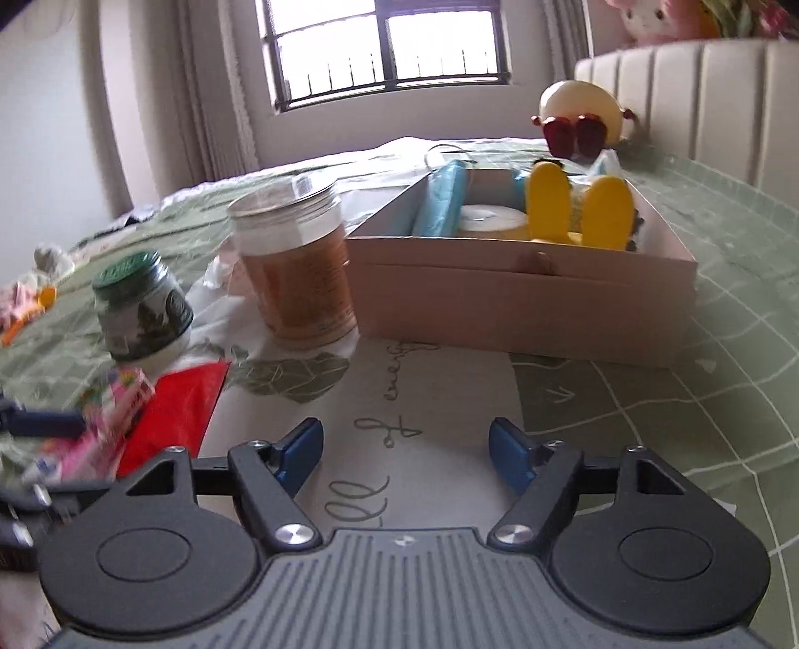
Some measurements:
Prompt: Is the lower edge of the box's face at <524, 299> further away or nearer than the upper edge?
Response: Further away

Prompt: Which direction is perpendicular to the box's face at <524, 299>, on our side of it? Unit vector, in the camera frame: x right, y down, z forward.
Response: (-0.34, 0.52, -0.78)

